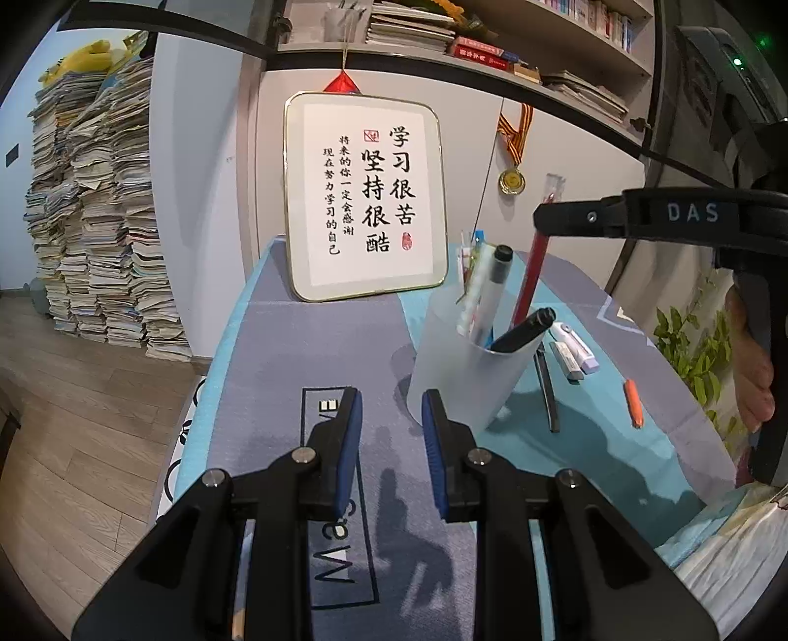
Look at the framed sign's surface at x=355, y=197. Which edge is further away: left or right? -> right
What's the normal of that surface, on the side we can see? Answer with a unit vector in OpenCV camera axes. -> x=0.42, y=0.20, z=-0.89
